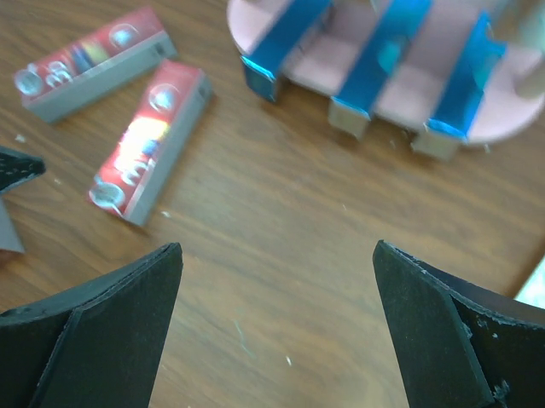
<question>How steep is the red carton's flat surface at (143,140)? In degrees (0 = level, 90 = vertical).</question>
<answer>0°</answer>
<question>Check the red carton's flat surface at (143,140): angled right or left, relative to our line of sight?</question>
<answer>left</answer>
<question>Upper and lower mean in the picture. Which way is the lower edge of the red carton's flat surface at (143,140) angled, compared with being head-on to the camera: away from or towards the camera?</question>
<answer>towards</answer>
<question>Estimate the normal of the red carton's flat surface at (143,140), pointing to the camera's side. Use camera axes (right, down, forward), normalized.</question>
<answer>x=-0.08, y=-0.27, z=-0.96</answer>
